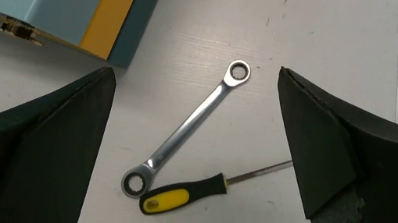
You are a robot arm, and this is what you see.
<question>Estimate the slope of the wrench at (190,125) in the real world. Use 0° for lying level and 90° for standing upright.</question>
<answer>1°</answer>
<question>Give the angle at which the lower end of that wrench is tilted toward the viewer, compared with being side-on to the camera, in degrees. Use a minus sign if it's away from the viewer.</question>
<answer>-6</answer>
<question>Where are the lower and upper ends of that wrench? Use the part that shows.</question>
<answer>(126,194) and (246,63)</answer>
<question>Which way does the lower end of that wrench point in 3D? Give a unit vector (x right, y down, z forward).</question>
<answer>(-0.68, 0.73, 0.05)</answer>
